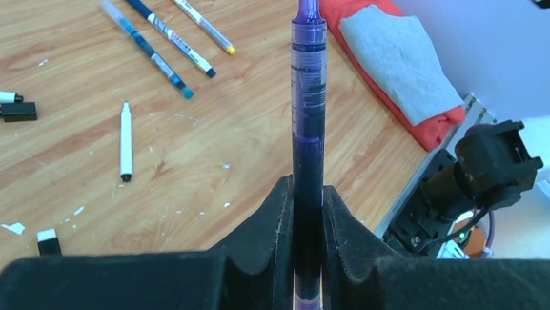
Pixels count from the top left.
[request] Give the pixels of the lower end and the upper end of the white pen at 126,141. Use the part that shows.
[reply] 126,181 and 126,101
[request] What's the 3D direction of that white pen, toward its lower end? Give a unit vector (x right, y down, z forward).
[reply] x=0.19, y=0.87, z=-0.46
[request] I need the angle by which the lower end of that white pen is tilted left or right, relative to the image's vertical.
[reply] 0°
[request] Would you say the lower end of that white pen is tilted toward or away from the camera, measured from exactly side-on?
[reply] toward the camera
